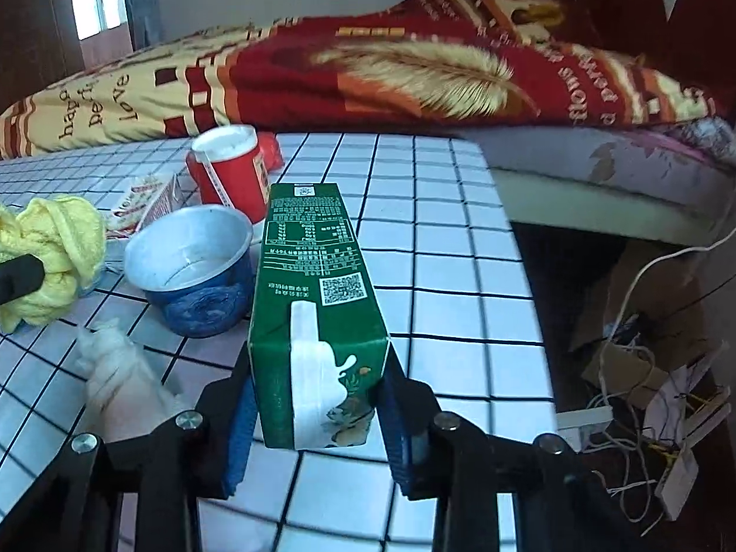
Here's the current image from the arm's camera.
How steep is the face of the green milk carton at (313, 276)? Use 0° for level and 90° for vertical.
7 degrees.

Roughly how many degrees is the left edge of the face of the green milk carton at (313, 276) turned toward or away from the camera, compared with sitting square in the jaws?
Away by 2 degrees.

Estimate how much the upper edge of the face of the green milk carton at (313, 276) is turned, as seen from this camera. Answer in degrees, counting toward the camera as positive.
-52

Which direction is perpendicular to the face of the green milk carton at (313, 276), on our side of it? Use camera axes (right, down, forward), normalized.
x=0.06, y=-0.79, z=-0.61

